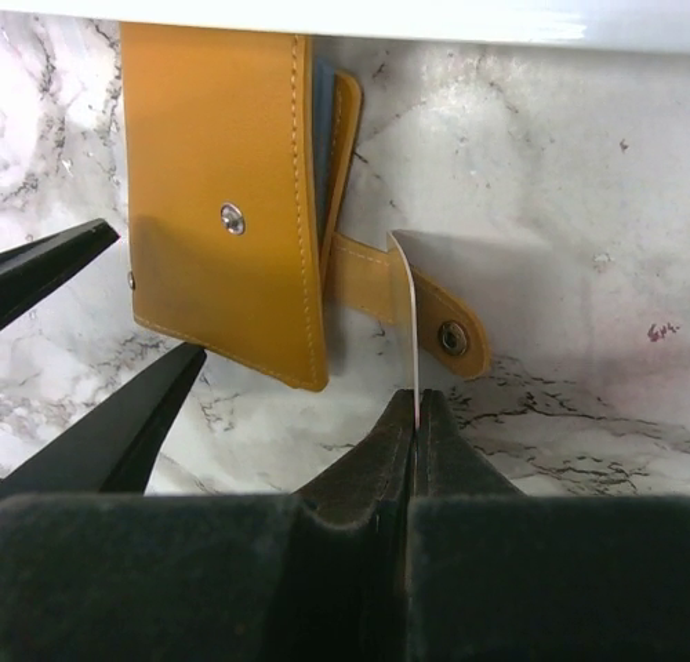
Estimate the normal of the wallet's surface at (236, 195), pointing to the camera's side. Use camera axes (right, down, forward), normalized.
x=-0.56, y=0.41, z=-0.72
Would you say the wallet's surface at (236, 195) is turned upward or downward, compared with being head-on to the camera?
down
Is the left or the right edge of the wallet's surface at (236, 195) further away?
left
